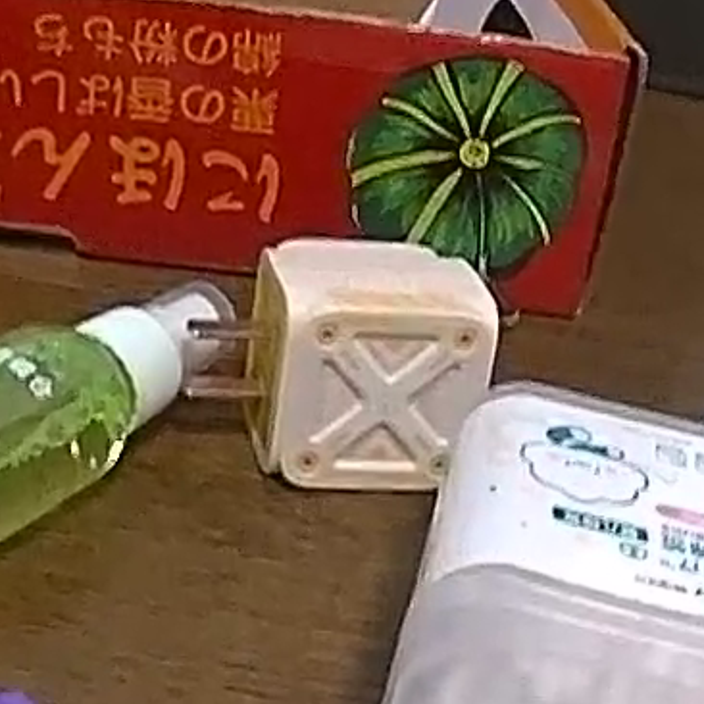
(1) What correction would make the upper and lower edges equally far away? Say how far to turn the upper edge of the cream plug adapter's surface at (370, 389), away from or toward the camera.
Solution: Turn it 28 degrees away from the camera
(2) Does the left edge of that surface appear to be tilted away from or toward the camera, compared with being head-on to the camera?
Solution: Toward the camera
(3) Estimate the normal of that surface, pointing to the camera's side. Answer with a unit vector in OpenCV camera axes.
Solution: [0.22, 0.43, -0.88]
